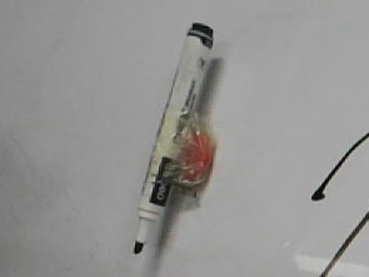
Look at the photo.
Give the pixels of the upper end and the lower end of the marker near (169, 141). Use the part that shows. (203, 24) and (135, 253)
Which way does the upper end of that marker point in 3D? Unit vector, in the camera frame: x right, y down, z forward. (0.30, -0.95, 0.05)
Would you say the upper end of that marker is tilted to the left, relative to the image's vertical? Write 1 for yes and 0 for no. 0
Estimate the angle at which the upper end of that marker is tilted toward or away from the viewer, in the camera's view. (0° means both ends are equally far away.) 2° away
